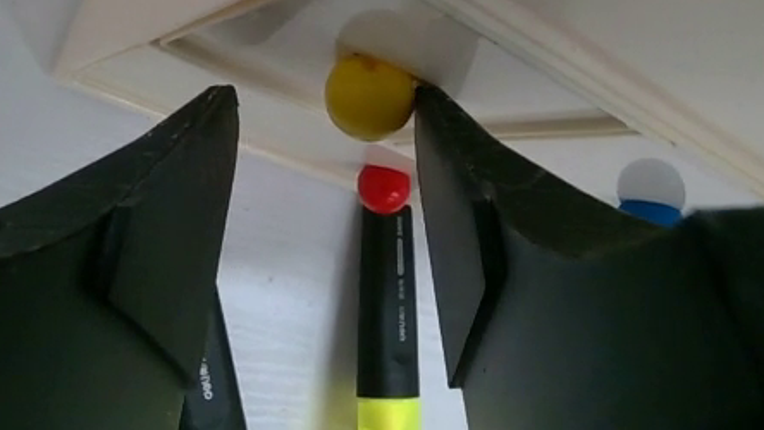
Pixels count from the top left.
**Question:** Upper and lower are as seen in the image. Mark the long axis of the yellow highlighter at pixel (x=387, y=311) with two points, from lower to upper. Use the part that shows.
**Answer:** (x=390, y=429) and (x=384, y=205)

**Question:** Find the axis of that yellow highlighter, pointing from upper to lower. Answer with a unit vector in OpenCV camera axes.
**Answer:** [0.02, 0.99, -0.16]

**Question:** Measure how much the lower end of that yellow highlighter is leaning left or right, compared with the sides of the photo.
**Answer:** 1 degree right

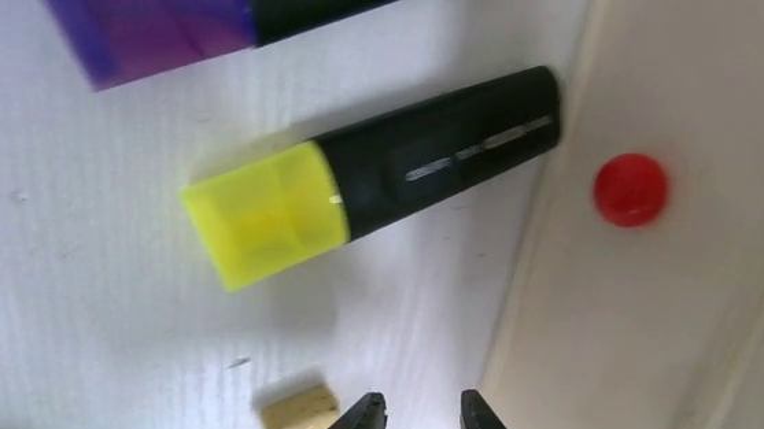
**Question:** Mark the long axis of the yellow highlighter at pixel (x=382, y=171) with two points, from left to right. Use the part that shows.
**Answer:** (x=203, y=247) and (x=562, y=96)

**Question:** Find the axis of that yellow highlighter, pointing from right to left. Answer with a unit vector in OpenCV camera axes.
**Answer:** [-0.86, 0.39, -0.33]

